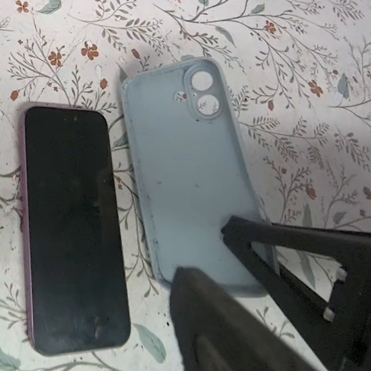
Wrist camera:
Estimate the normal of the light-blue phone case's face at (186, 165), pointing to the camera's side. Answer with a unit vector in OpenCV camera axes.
(-0.06, 0.03, -1.00)
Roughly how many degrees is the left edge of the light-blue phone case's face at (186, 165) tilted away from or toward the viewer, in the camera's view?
away from the viewer by 3 deg
